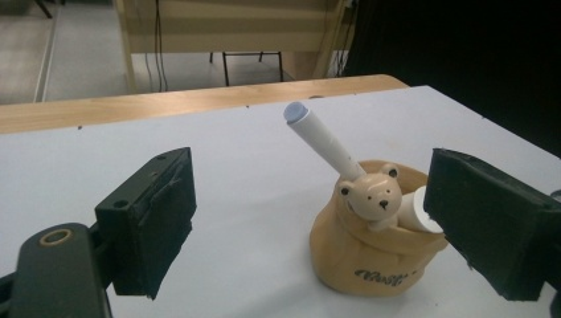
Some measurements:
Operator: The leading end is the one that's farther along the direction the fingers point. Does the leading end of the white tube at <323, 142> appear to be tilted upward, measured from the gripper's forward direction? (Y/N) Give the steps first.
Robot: Ends: lower <359, 179>; upper <288, 106>
Axis, upper to lower (right, down, forward): x=0.58, y=0.45, z=0.68
Fingers: x=0.00, y=-0.30, z=0.95
Result: N
